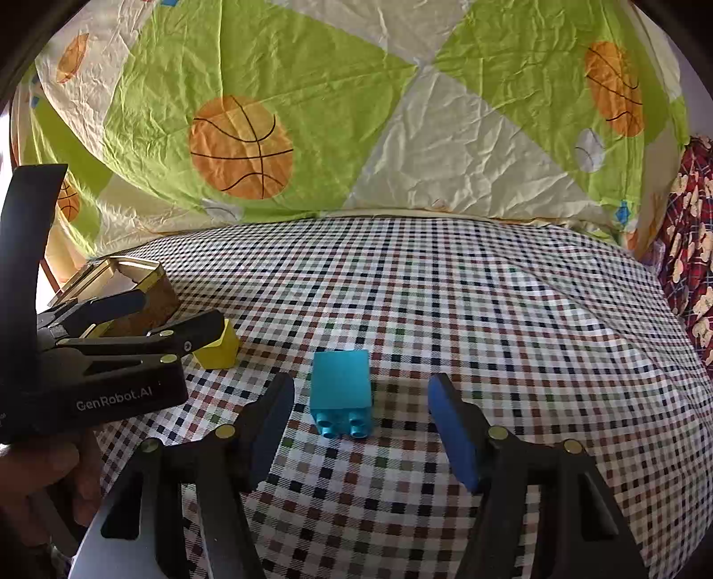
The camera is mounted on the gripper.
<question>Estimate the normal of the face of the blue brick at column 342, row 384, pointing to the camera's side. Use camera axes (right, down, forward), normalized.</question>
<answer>[-0.05, -0.80, -0.60]</answer>
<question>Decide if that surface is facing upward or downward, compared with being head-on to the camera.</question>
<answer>Up</answer>
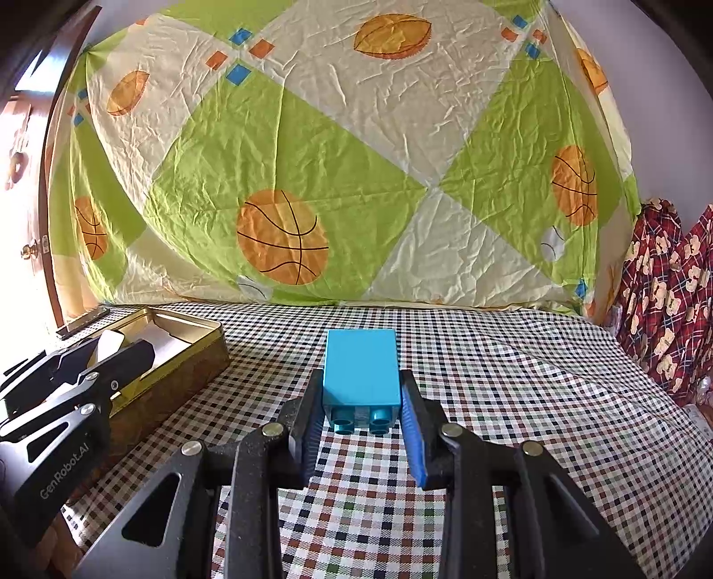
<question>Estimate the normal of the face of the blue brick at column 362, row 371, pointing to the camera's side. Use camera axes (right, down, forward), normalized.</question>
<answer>[-0.07, -0.72, -0.69]</answer>
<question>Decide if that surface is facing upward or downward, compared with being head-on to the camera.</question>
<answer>Up</answer>
